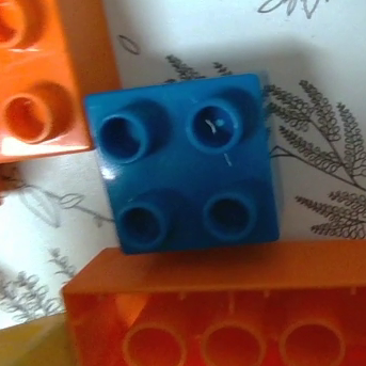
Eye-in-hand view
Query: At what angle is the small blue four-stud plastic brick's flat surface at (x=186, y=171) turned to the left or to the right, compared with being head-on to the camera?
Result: 16° to the left
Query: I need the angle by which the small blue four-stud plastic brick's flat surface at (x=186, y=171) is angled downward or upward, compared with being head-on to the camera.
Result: 14° downward
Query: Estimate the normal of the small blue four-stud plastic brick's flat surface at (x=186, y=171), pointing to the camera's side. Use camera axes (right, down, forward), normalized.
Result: x=-0.28, y=0.26, z=-0.92
